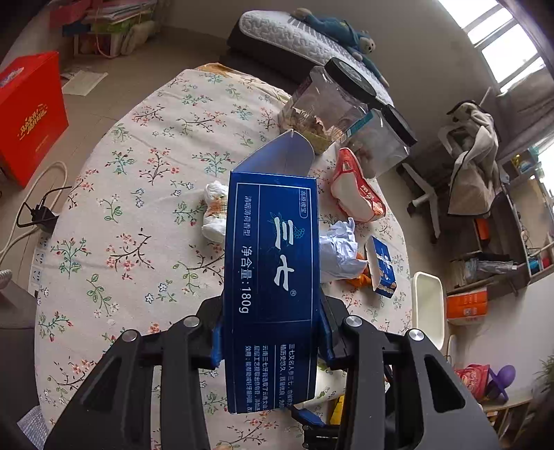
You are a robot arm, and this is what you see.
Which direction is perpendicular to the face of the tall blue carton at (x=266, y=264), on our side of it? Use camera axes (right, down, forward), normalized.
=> x=0.20, y=-0.17, z=-0.96
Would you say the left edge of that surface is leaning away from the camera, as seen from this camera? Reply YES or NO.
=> NO
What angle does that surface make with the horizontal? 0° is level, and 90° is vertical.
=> 22°
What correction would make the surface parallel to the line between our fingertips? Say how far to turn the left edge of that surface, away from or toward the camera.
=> turn it away from the camera by 10°
